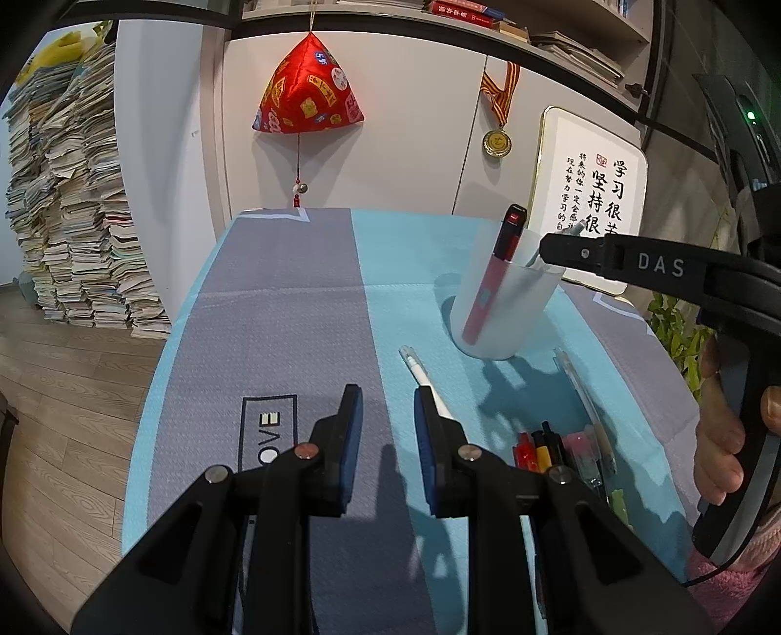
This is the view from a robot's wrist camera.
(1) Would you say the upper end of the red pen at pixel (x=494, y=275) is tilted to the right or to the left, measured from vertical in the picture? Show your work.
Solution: Ends: upper (x=519, y=206); lower (x=465, y=343)
Result: right
